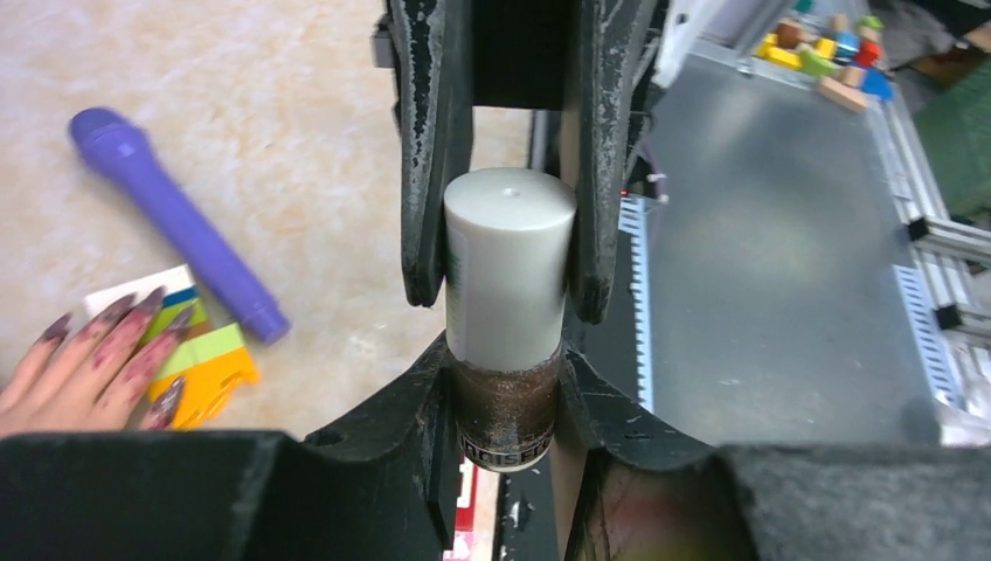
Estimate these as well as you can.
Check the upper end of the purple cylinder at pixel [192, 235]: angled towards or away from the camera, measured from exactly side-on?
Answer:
away
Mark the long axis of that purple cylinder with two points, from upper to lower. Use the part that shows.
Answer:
[81, 111] and [282, 336]
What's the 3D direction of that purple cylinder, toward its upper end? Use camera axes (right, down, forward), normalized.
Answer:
[-0.69, -0.72, 0.08]
